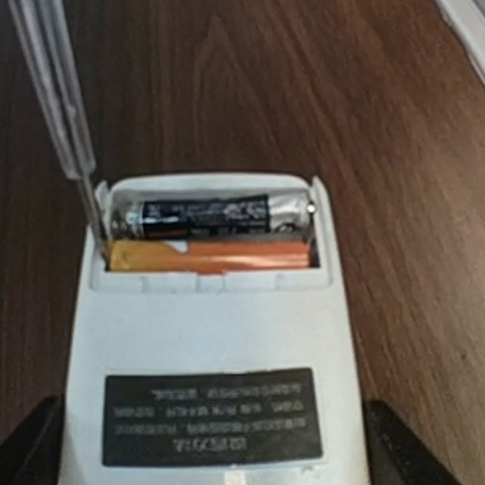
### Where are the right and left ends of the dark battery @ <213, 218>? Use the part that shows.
<314, 214> and <111, 220>

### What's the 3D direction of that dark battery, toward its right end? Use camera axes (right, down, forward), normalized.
[1.00, -0.03, -0.01]

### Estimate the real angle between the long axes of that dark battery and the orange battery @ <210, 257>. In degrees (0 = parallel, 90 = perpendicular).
2 degrees

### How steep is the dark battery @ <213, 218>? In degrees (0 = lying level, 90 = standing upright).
15 degrees

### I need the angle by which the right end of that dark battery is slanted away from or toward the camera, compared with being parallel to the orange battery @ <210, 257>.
toward the camera by 2 degrees

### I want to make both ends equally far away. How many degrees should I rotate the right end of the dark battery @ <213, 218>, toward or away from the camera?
turn it away from the camera by 4 degrees

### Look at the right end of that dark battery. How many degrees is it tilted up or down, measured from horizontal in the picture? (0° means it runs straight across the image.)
up by 2 degrees

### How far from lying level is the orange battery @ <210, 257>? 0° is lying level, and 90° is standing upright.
17 degrees

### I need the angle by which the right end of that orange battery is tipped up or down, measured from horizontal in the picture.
up by 1 degree

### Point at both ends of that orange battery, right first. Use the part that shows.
<309, 254> and <110, 257>

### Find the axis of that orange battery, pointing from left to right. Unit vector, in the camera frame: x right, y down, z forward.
[1.00, -0.02, 0.03]

